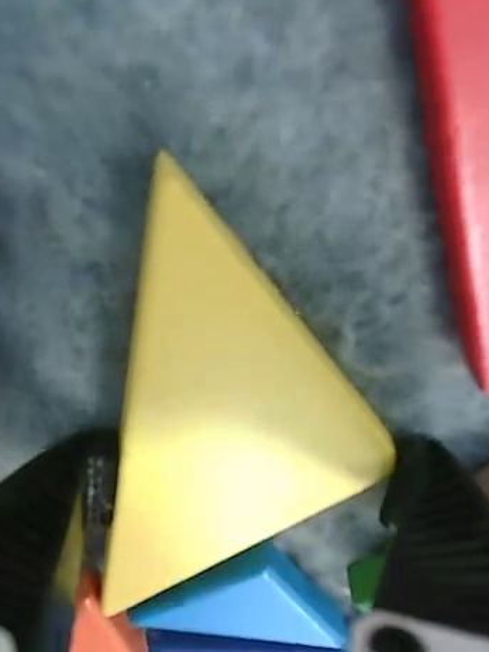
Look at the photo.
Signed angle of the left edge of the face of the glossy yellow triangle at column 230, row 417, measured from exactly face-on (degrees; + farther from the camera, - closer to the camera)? -5
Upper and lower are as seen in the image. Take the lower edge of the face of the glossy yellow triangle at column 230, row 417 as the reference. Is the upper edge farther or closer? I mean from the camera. Closer.
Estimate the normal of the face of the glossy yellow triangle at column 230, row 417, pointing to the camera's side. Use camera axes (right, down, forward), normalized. (0.09, 0.53, -0.84)
